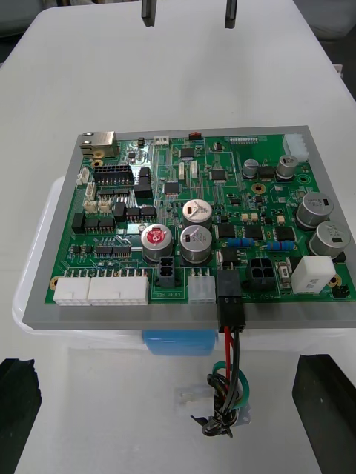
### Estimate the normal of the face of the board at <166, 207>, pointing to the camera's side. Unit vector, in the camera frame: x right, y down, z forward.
[-0.05, -0.56, -0.83]

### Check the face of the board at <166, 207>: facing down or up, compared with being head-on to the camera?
up

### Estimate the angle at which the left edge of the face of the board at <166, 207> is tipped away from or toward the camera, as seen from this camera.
away by 6°

